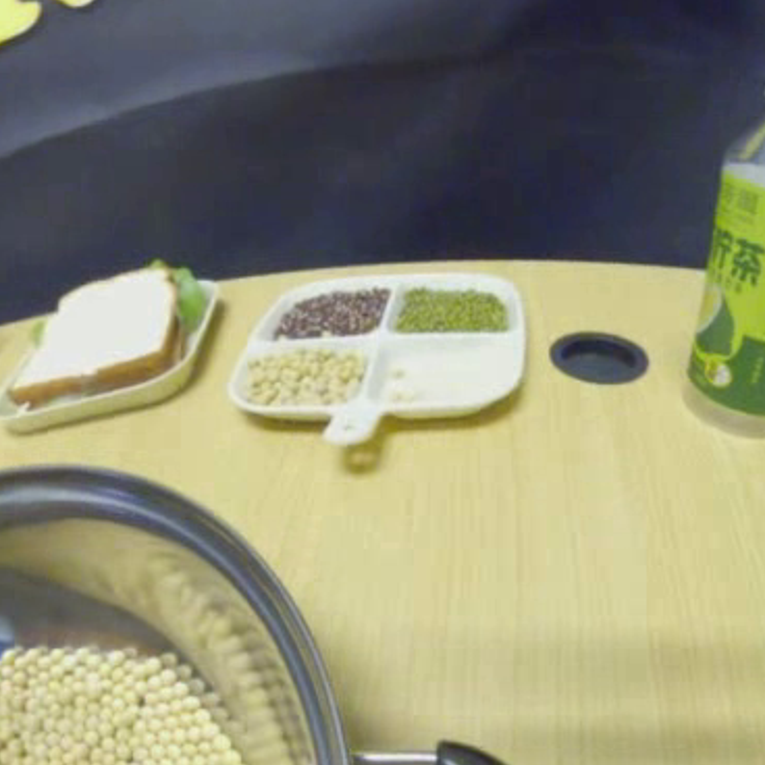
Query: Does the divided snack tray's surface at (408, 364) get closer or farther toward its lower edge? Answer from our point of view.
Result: closer
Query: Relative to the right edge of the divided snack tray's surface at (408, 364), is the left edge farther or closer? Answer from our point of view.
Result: farther
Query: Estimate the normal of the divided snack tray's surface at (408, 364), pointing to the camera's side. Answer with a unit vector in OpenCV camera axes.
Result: [-0.12, -0.81, -0.57]
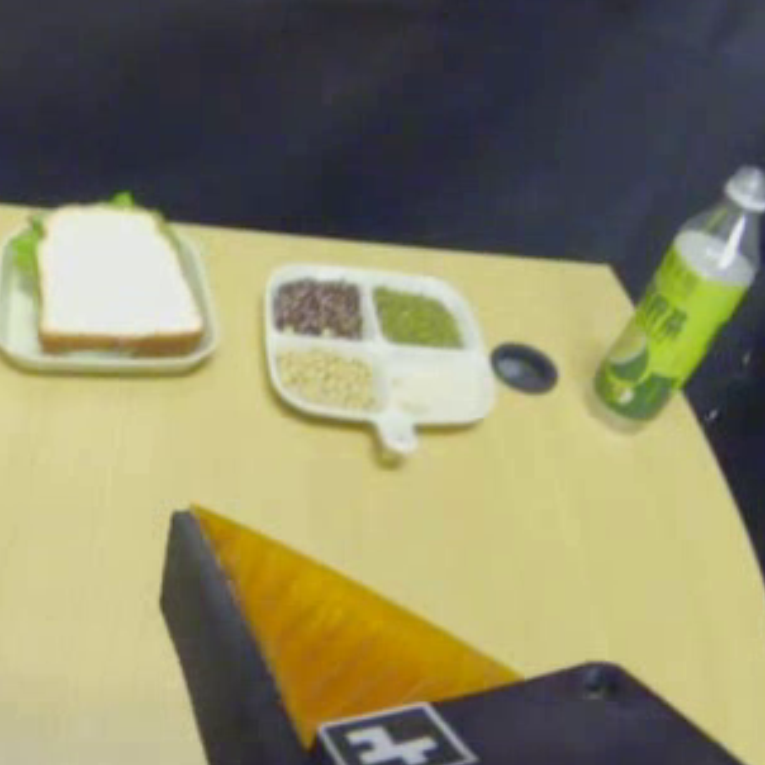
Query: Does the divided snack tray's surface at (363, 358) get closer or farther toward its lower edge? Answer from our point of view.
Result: closer
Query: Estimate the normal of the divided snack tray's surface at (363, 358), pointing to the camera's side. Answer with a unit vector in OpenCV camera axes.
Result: [0.30, -0.67, -0.68]
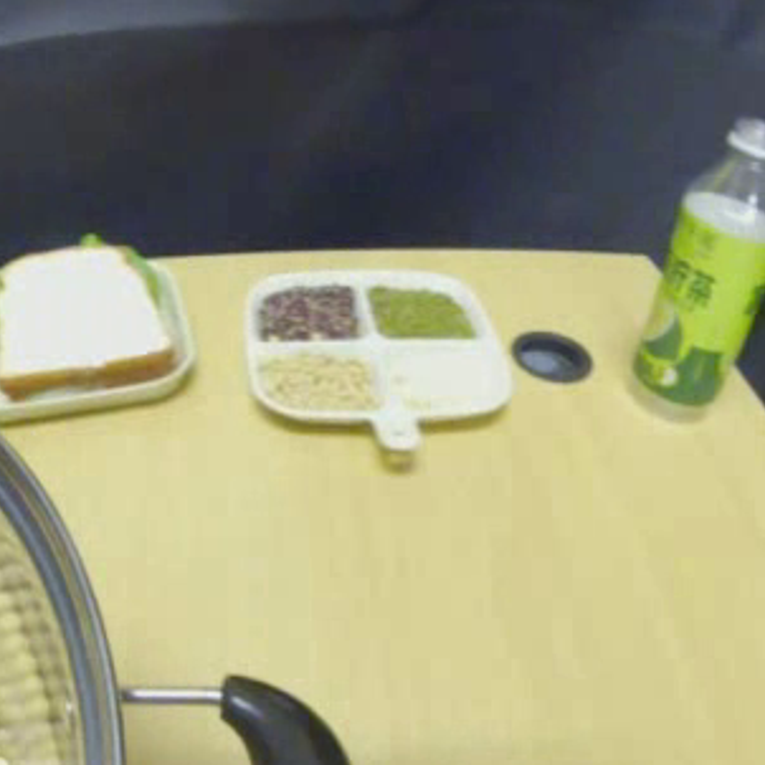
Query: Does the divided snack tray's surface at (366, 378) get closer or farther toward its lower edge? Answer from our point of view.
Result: closer
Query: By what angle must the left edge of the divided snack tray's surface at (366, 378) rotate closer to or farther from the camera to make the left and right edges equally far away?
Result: turn it farther from the camera by 7 degrees
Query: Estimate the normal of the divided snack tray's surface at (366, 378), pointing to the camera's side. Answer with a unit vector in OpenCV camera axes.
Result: [0.10, -0.75, -0.65]
